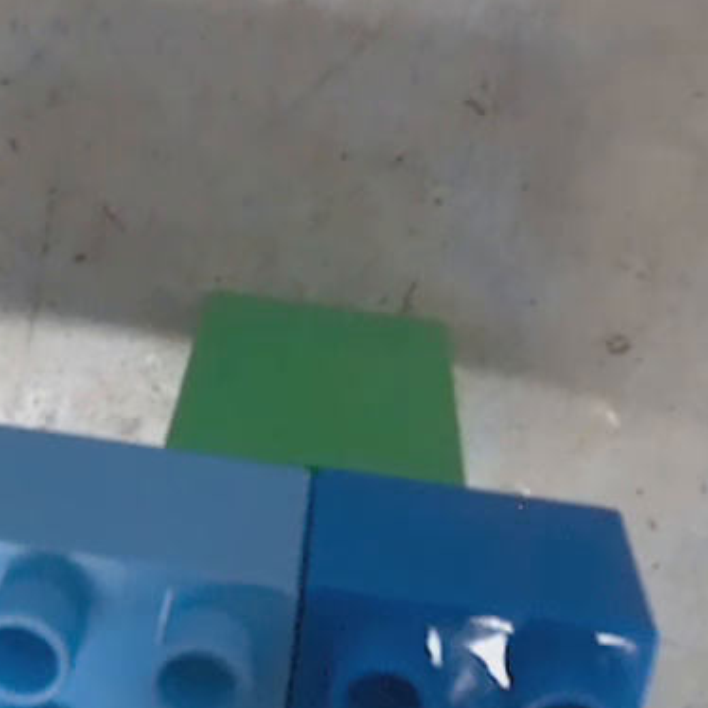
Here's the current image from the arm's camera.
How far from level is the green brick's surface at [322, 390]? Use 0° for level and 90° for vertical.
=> 85 degrees
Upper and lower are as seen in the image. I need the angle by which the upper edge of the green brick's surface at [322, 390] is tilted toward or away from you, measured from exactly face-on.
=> Away by 57 degrees
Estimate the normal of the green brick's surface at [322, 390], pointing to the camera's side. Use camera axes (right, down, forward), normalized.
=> x=0.14, y=-0.84, z=-0.52
